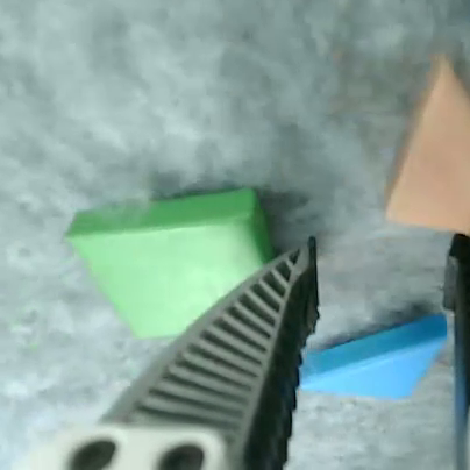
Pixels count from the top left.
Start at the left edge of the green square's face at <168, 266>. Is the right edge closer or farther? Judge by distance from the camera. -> closer
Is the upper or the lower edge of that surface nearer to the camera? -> the upper edge
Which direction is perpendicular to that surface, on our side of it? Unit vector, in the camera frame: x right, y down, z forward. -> x=-0.11, y=0.73, z=-0.67
